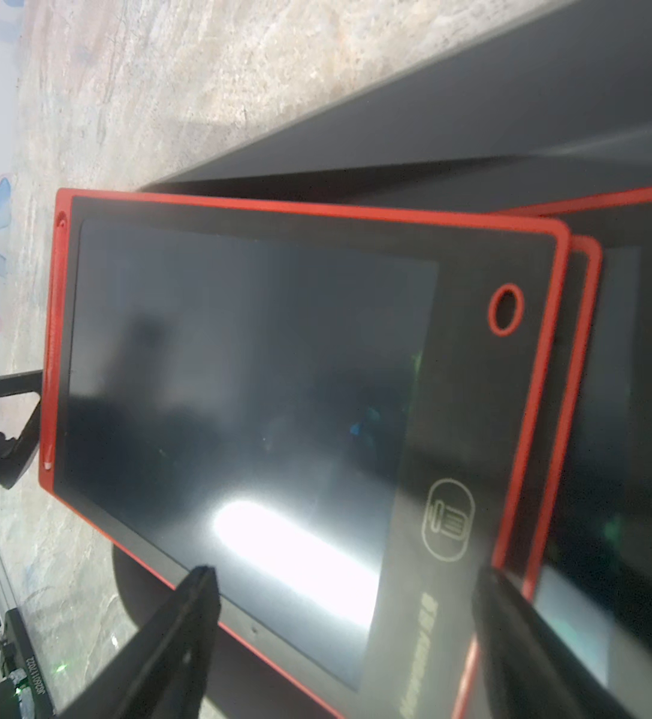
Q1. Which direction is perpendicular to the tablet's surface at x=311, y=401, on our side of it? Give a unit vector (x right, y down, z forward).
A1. x=-0.57, y=-0.02, z=-0.82

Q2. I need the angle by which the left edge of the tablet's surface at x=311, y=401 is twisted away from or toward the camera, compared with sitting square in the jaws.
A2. 31 degrees away

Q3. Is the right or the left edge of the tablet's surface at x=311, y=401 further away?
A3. Left

